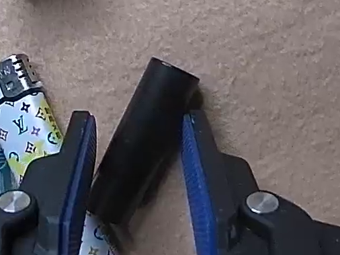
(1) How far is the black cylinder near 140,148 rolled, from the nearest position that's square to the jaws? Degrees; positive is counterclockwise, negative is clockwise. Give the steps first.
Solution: Ends: upper 176,66; lower 103,228
Axis, lower to upper (right, down, forward): [0.40, -0.90, -0.17]
Fingers: [-0.07, -0.50, 0.86]
Result: -24
